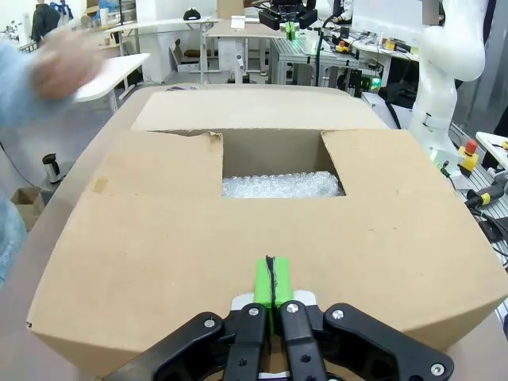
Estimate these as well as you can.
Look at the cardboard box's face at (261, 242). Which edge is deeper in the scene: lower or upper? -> the upper edge
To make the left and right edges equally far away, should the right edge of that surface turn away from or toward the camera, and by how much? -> turn it 6° toward the camera
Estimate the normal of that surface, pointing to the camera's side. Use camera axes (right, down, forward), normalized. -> (0.07, -0.78, -0.62)
